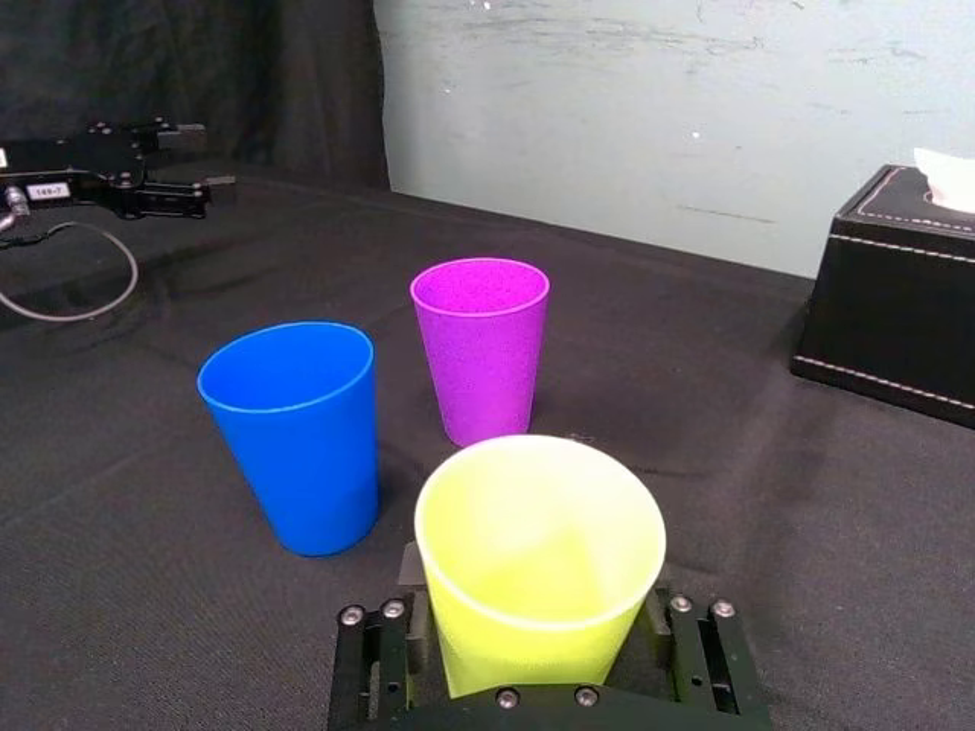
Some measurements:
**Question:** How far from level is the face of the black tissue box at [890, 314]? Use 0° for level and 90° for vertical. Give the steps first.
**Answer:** Normal (right, down, forward): (-0.63, 0.45, -0.63)
Up: (-0.03, -0.85, -0.53)
Result: 88°.

